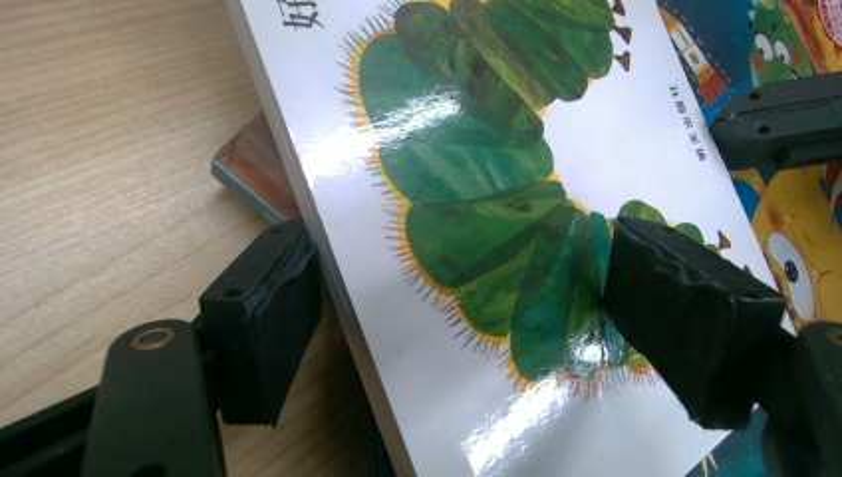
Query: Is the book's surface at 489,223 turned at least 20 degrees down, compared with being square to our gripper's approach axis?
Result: no
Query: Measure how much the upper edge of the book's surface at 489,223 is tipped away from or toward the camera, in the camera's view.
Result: 14 degrees away from the camera
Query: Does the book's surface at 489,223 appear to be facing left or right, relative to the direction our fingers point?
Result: right
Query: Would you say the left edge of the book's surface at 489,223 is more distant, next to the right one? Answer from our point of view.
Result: no
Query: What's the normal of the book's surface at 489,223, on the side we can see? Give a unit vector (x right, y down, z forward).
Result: x=0.36, y=-0.18, z=-0.91
